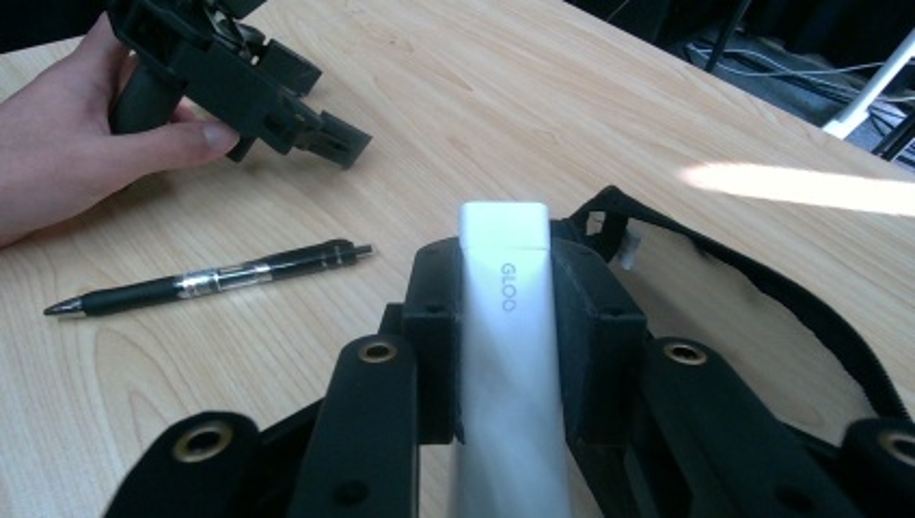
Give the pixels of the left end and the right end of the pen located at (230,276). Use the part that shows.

(44,315) and (372,246)

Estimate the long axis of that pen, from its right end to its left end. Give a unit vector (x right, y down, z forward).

x=-0.94, y=0.21, z=-0.28

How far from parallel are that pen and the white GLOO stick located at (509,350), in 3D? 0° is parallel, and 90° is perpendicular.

72 degrees

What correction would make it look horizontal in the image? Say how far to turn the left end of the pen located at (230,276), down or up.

turn it 12 degrees up

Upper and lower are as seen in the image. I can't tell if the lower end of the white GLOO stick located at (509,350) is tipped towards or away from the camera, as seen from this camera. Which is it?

towards

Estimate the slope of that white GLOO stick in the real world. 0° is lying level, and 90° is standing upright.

18 degrees

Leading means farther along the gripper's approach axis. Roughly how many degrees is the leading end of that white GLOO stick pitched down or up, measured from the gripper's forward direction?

51 degrees up

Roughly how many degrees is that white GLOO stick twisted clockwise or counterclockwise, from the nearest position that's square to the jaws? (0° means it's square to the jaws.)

0 degrees

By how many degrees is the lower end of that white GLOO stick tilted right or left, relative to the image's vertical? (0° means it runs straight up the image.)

2 degrees right

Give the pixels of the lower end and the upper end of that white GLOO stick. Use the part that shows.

(515,517) and (504,201)

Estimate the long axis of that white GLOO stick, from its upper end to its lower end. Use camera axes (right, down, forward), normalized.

x=-0.01, y=0.93, z=-0.36

